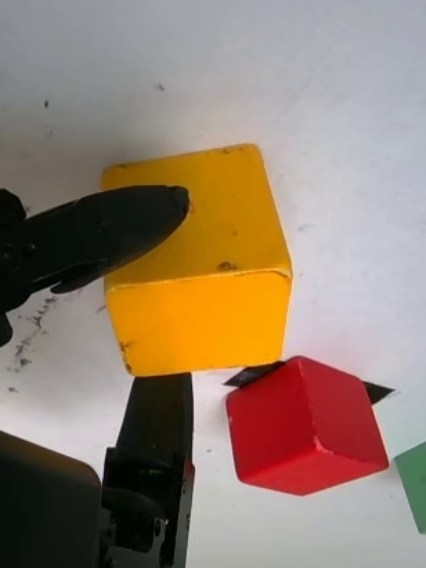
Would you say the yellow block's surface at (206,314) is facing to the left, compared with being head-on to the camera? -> nope
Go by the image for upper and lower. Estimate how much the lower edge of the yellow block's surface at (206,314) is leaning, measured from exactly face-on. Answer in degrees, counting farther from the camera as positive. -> 51
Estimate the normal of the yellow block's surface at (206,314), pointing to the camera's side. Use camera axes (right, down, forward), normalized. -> [0.17, 0.73, -0.66]
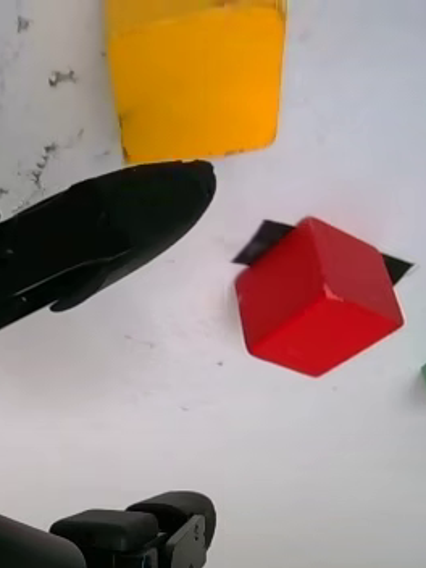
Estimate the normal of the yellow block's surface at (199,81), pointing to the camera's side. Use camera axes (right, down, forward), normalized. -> [0.13, 0.75, -0.64]
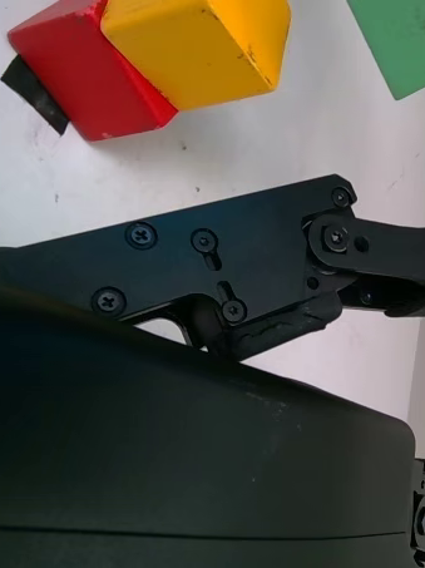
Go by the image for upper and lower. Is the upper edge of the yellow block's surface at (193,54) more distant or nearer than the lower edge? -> nearer
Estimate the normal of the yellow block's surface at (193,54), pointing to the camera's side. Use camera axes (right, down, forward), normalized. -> [-0.27, 0.92, -0.30]
